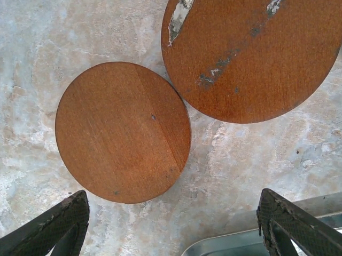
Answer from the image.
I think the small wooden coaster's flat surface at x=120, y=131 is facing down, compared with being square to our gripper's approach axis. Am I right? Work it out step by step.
Normal (right, down, forward): x=-0.16, y=0.16, z=-0.98
Fingers: x=0.00, y=-0.46, z=0.89
Result: No.
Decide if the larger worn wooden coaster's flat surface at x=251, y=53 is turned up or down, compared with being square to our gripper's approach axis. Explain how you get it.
Normal (right, down, forward): x=-0.16, y=0.25, z=-0.96
Fingers: x=0.00, y=-0.46, z=0.89
Result: Up.
